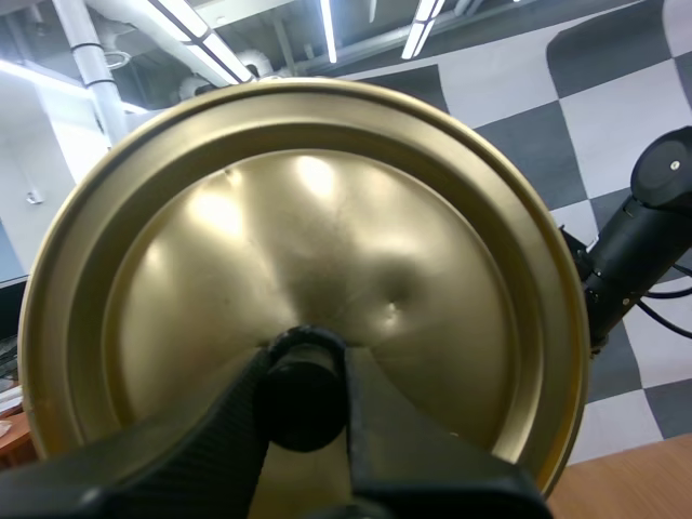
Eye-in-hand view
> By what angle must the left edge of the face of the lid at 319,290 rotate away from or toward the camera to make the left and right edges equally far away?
Turn it 4 degrees toward the camera.
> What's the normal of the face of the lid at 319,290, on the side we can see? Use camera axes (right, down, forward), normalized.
x=0.00, y=-0.01, z=-1.00
